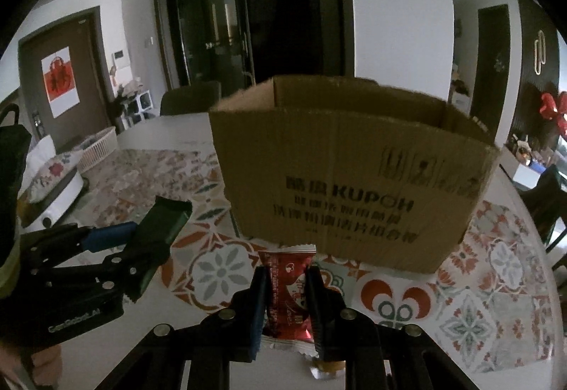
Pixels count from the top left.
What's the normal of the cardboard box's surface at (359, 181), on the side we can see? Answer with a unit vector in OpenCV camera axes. (-0.35, 0.62, -0.70)
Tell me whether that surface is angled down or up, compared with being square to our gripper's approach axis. Down
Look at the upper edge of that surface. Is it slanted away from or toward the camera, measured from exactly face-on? Toward
